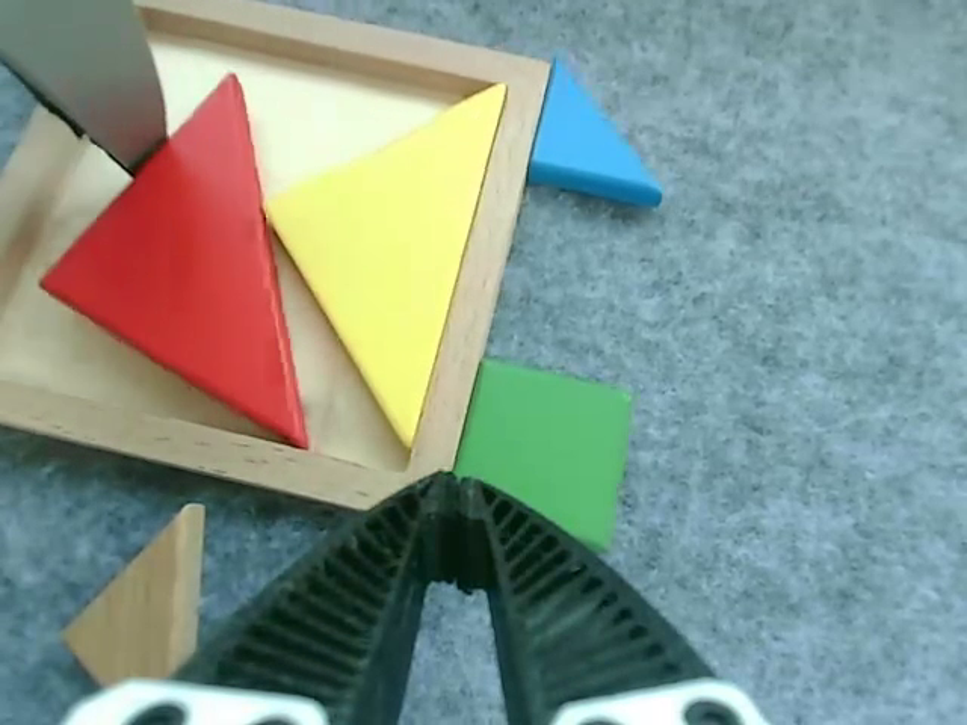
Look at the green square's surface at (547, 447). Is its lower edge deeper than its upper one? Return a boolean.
false
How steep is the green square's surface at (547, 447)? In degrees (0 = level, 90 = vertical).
1 degree
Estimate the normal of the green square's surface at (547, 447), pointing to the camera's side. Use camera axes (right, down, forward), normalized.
x=0.04, y=-0.30, z=-0.95
